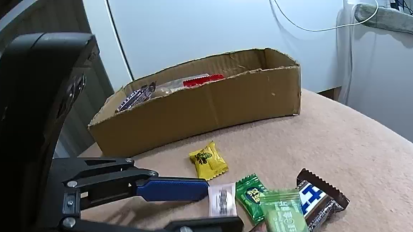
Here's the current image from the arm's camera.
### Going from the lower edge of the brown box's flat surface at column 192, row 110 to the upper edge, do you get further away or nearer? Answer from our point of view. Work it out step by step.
Normal (right, down, forward): (0.08, 0.48, -0.87)
Result: nearer

